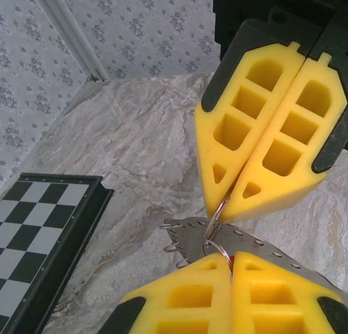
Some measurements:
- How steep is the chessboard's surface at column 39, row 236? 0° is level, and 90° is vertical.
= 0 degrees.
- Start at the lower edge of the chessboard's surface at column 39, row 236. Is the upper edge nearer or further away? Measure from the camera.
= Further away.
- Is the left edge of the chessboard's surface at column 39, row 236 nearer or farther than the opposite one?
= Farther.
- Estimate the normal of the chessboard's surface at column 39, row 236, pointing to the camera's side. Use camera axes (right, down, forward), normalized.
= [-0.33, -0.63, -0.71]
